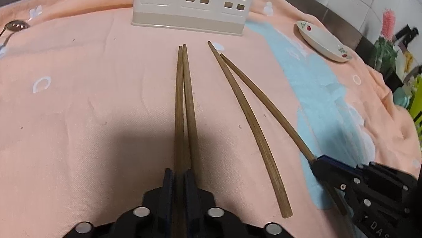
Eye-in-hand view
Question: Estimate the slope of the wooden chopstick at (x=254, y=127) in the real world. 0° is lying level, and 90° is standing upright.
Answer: 0 deg

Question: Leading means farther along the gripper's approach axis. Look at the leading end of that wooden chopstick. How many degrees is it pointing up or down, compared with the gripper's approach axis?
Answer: Up by 40 deg

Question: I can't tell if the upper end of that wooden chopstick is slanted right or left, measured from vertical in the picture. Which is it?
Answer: Left

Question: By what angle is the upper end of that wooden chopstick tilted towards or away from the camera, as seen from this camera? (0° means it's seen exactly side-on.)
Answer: Away from the camera by 36 deg

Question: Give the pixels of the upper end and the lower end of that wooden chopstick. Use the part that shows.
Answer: (x=208, y=41) and (x=288, y=217)

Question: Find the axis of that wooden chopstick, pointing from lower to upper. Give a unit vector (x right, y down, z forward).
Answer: [-0.27, -0.78, 0.56]

